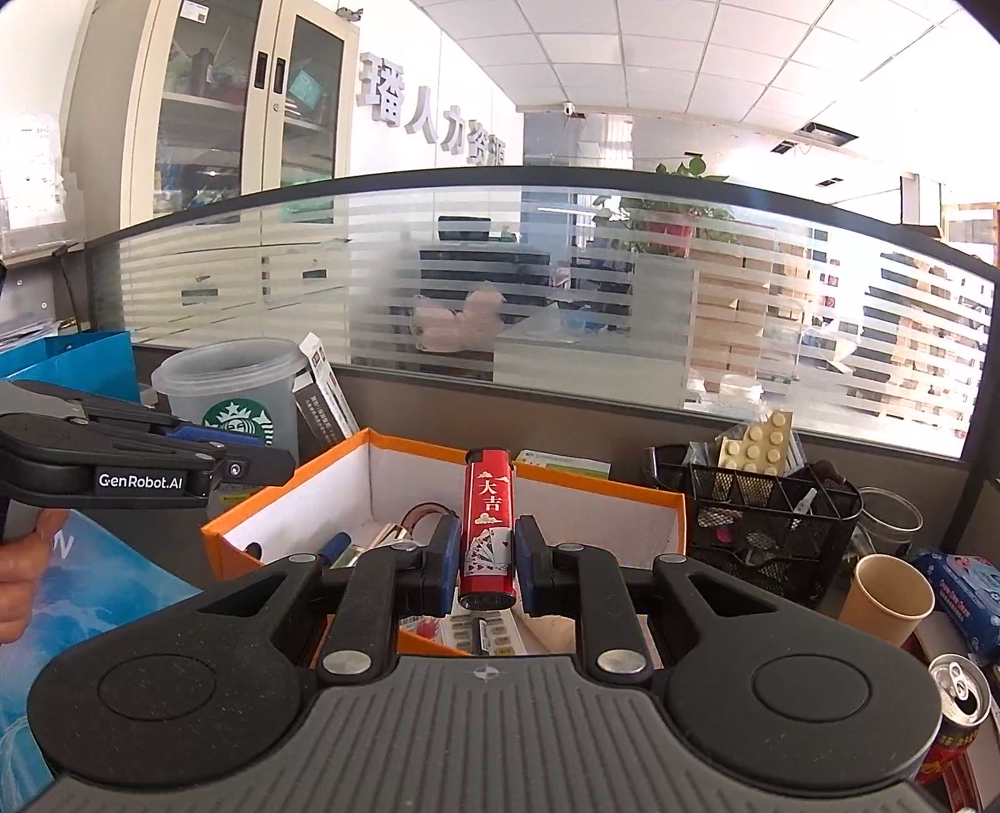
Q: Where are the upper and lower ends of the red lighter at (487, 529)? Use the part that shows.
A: (490, 448) and (484, 611)
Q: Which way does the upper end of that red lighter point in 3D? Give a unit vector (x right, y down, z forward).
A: [0.00, -0.44, 0.90]
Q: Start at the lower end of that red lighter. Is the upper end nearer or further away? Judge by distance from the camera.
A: Further away.
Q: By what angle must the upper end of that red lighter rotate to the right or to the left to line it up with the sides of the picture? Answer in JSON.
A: {"turn": "left", "degrees": 2}
